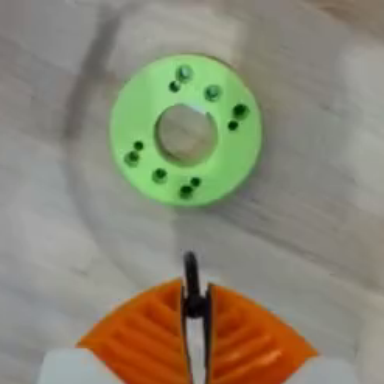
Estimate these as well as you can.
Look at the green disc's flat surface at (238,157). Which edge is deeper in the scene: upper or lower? The lower edge.
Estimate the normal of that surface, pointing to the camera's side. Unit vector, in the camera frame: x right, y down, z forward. x=0.00, y=0.29, z=-0.96
